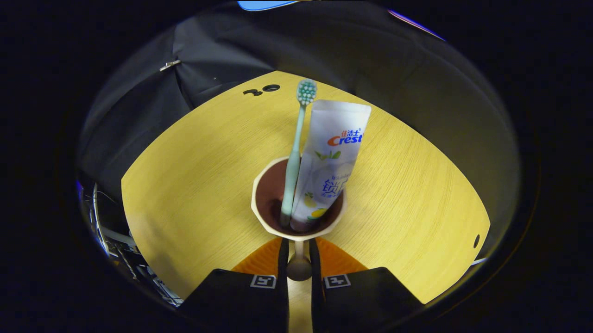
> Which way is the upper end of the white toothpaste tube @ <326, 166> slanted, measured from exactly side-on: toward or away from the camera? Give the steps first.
Ends: upper <347, 99>; lower <300, 231>
Axis, lower to upper (right, down, forward): (0.16, -0.84, -0.52)
Result: toward
